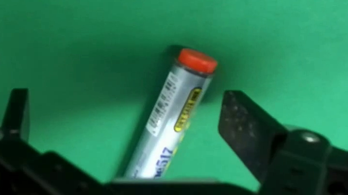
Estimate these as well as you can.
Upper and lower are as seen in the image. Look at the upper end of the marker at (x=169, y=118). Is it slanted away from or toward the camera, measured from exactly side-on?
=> Toward the camera.
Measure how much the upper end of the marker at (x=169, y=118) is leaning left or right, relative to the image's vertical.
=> Right by 25 degrees.
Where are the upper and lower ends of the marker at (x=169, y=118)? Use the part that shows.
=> (x=200, y=52) and (x=139, y=185)
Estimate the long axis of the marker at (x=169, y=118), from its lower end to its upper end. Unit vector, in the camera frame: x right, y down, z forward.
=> (0.38, -0.87, -0.32)
